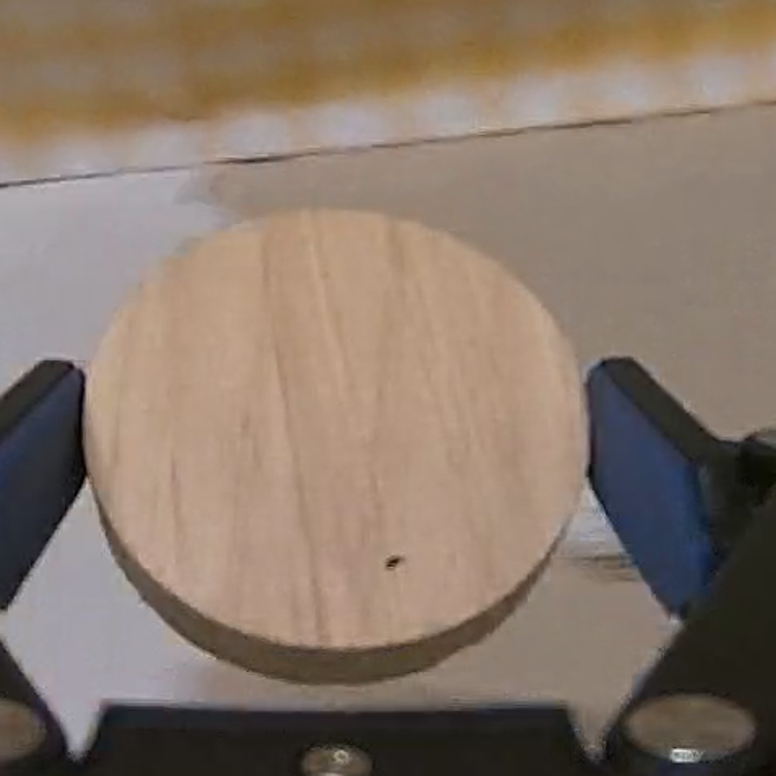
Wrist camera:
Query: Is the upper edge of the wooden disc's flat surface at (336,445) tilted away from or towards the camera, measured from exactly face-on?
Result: Away
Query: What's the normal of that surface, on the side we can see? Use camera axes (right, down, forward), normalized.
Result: (0.02, -0.52, -0.85)
